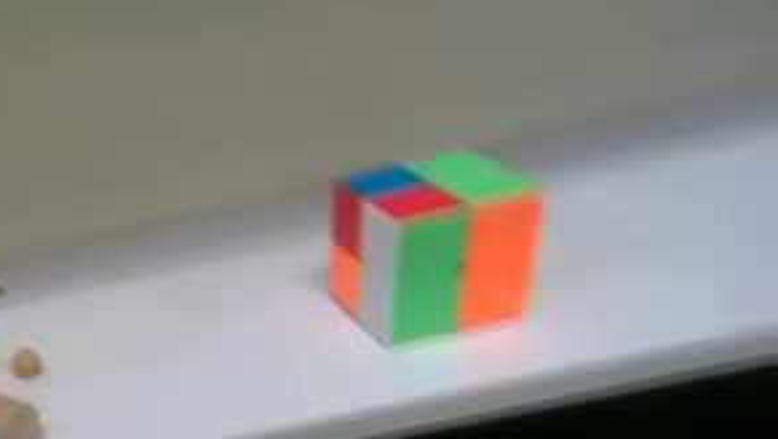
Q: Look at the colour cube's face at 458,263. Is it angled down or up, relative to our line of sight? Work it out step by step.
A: Normal (right, down, forward): [0.43, 0.37, -0.82]
Result: Down
